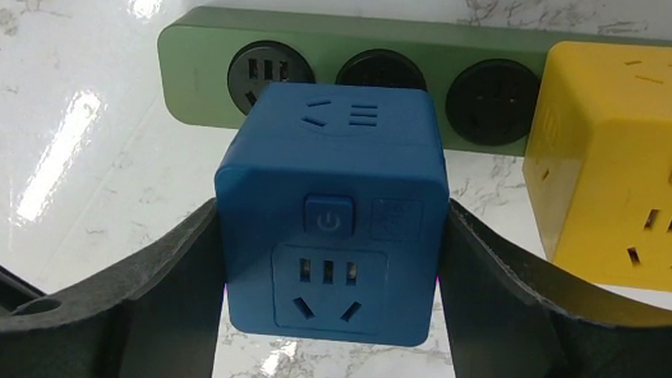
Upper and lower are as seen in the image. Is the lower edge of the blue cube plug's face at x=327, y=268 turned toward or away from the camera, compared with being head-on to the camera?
away

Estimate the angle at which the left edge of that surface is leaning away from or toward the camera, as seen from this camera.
8° away

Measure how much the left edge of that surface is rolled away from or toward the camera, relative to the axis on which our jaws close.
5° away

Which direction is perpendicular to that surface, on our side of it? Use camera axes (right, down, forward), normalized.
(-0.09, 0.50, -0.86)

